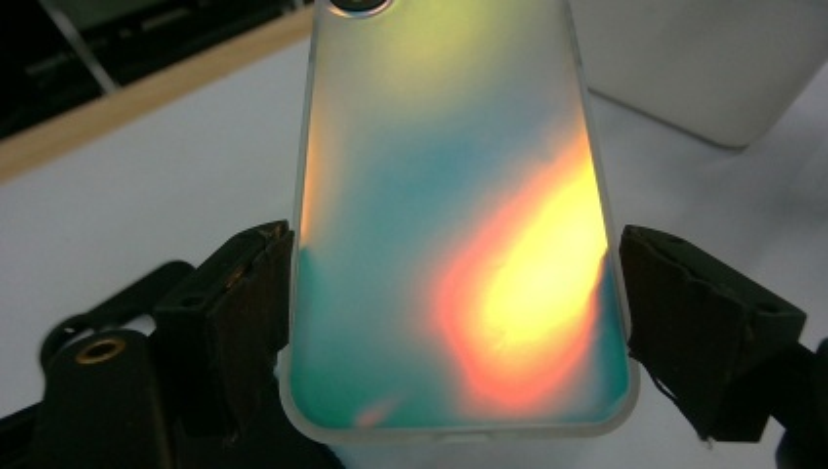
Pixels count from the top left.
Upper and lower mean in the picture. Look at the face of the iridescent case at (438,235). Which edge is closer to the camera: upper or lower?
The lower edge
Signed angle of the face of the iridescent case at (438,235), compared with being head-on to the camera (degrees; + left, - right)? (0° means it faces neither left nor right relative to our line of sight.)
0
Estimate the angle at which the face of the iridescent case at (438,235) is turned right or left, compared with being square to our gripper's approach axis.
4° left
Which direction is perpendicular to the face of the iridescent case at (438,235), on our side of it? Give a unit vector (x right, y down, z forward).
x=-0.05, y=-0.33, z=-0.94
